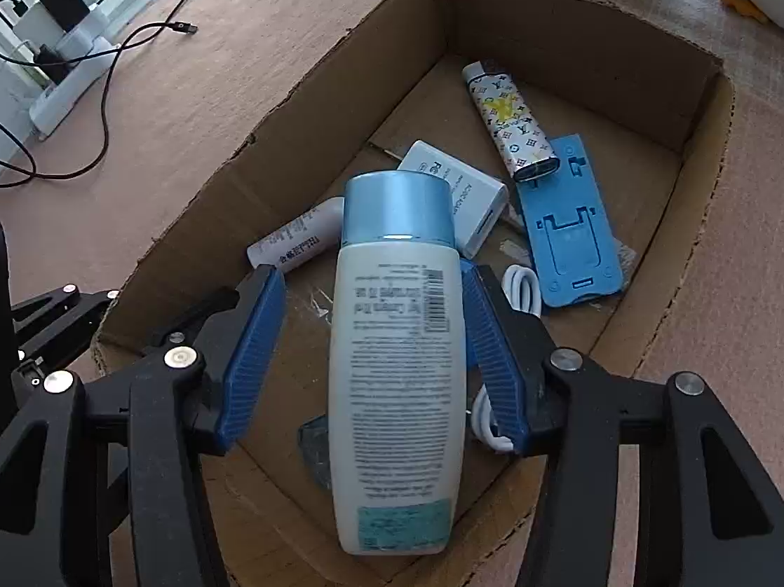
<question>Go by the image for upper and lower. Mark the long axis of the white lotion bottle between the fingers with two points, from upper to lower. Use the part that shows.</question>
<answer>(x=402, y=170) and (x=391, y=556)</answer>
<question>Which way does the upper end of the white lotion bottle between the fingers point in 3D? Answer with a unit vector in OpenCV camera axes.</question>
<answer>[0.02, -0.99, 0.16]</answer>
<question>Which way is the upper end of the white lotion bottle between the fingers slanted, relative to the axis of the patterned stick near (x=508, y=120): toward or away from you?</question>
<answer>Toward.</answer>
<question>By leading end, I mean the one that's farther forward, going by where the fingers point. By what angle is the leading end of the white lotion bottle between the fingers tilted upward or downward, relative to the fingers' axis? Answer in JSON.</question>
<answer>{"direction": "up", "degrees": 49}</answer>
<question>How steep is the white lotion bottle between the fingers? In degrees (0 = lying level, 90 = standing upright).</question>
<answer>5 deg.</answer>
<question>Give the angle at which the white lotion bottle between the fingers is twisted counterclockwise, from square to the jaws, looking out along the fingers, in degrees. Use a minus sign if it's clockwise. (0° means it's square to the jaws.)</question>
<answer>-3</answer>
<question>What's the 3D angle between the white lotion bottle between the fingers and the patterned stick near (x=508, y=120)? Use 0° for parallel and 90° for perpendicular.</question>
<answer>21 deg.</answer>
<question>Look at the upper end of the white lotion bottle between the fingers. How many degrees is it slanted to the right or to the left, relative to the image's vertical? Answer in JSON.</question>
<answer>{"direction": "right", "degrees": 2}</answer>
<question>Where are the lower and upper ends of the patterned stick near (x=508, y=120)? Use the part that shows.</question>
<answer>(x=540, y=179) and (x=474, y=61)</answer>
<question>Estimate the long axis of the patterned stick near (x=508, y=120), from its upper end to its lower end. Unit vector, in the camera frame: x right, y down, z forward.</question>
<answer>[0.16, 0.87, -0.46]</answer>
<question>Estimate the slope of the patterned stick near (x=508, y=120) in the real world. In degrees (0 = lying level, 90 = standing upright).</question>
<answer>10 deg.</answer>
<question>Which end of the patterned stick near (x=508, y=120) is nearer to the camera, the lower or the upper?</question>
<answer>Lower.</answer>
